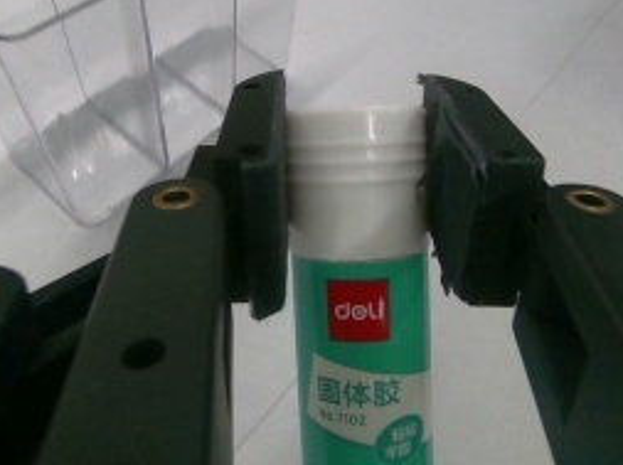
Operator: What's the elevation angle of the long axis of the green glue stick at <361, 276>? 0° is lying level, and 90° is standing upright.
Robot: 36°
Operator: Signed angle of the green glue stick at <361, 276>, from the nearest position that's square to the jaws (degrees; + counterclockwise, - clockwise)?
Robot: 3
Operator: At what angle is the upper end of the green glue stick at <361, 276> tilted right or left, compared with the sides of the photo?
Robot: left by 3°
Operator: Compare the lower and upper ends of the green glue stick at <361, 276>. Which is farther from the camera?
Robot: lower
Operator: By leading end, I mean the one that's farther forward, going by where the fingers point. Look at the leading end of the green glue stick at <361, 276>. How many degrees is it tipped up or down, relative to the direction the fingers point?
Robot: up by 74°
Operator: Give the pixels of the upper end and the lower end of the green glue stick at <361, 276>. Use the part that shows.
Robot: <354, 109> and <370, 464>
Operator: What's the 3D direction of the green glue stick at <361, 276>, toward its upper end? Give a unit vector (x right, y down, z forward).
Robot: (-0.05, -0.99, -0.15)
